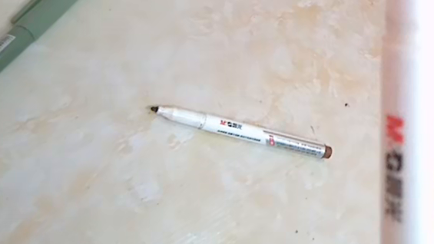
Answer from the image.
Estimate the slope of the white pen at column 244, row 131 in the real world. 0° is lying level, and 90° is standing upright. 0 deg.
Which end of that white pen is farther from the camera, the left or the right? The right end.
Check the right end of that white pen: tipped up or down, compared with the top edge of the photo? Down.
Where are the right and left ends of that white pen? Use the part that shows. column 332, row 153 and column 149, row 107
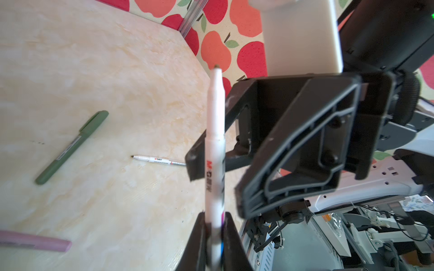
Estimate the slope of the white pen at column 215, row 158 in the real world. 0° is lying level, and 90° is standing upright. 36 deg.
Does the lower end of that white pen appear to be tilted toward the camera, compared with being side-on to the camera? No.
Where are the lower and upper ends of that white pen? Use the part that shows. column 213, row 270 and column 216, row 65
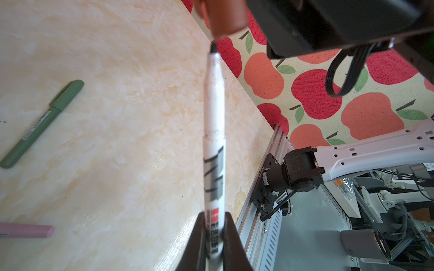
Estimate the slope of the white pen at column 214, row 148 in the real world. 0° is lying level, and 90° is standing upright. 37 deg.
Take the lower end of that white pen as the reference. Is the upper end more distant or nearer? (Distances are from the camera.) Nearer.
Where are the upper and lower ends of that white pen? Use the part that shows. column 213, row 42 and column 215, row 270
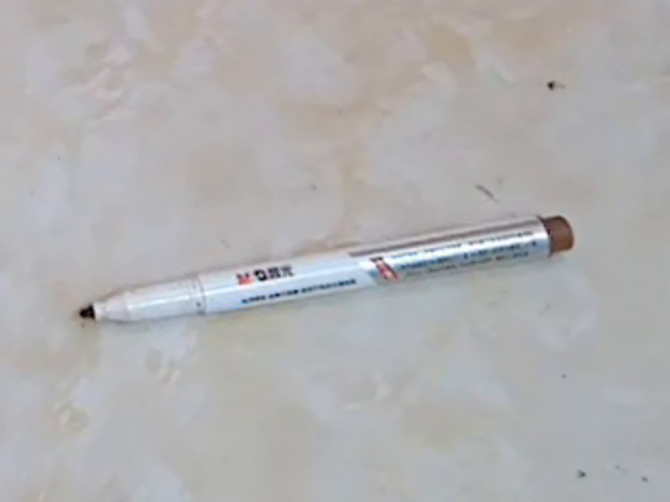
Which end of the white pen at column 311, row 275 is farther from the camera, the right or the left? The right end.
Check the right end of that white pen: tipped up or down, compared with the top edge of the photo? Up.
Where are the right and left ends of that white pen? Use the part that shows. column 572, row 230 and column 77, row 316
